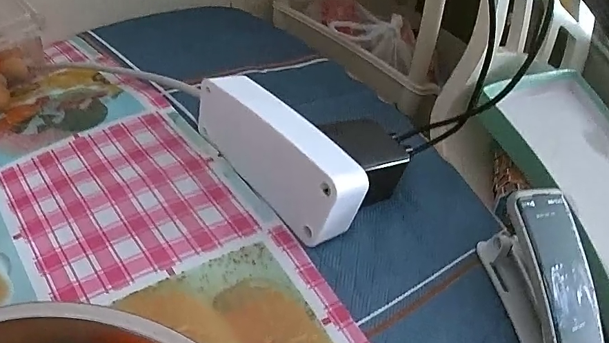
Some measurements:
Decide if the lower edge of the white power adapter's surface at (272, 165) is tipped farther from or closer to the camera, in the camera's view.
farther
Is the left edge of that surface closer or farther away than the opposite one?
farther away
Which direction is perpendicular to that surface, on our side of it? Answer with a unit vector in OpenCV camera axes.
x=-0.69, y=0.20, z=-0.69
